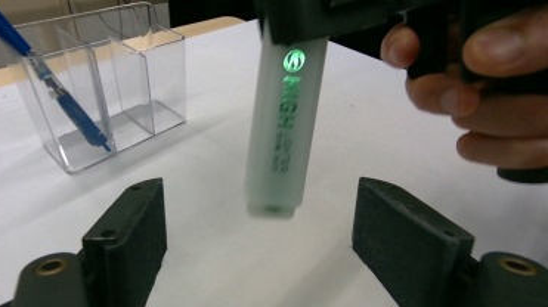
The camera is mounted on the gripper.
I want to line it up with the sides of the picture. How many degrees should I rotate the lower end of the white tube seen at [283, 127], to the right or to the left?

turn it 9 degrees to the right

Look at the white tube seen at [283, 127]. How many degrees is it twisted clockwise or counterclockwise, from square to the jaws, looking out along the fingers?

6 degrees clockwise

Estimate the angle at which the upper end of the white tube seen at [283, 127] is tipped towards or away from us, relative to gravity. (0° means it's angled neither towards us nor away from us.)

26 degrees away from us

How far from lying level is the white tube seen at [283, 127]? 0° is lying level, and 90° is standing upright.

63 degrees

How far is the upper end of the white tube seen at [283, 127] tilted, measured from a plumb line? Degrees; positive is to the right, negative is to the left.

-3

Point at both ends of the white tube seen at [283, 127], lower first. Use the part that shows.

[269, 217] and [298, 29]

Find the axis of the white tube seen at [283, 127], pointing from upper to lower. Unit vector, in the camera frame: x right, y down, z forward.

(-0.14, 0.97, 0.21)

